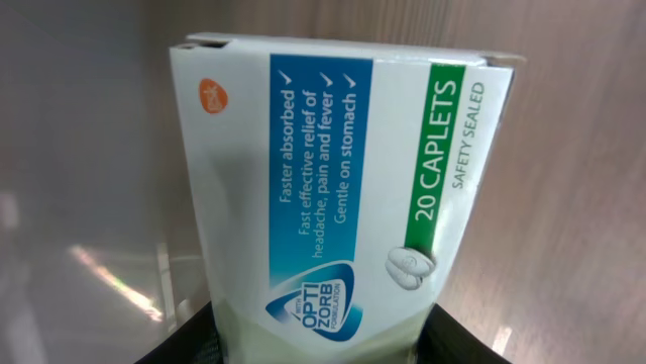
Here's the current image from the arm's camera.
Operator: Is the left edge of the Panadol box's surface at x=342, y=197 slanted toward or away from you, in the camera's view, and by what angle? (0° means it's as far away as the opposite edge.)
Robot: toward by 5°
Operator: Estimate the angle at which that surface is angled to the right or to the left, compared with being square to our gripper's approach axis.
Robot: right by 2°
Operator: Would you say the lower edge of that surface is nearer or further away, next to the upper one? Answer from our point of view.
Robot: further away
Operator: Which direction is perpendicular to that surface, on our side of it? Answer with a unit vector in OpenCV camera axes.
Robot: x=0.03, y=0.36, z=-0.93
